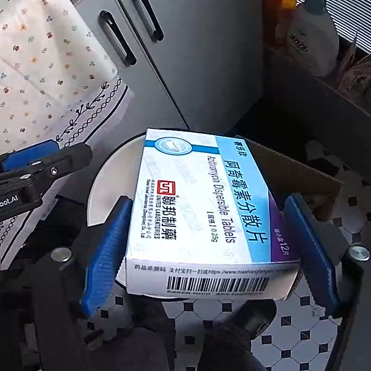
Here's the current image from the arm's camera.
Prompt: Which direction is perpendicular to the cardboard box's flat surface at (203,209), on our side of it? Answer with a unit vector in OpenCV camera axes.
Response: [0.09, -0.80, -0.60]

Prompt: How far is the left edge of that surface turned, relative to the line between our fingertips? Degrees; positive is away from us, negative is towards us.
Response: -7

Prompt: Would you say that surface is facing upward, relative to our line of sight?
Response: yes

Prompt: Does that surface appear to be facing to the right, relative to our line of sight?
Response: yes

